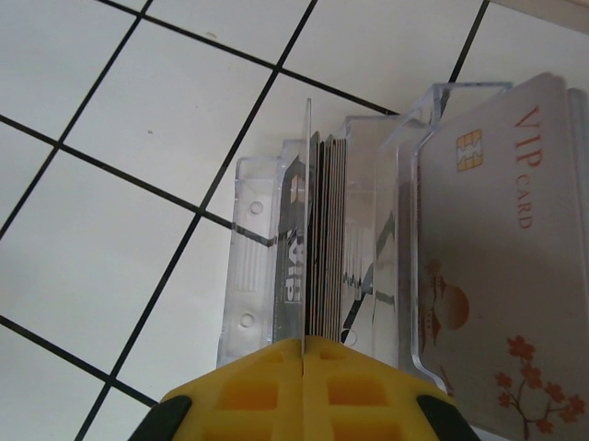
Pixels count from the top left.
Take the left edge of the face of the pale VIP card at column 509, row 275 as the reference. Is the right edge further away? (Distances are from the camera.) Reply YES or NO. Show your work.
Normal (right, down, forward): x=-0.88, y=-0.15, z=-0.45
Result: NO

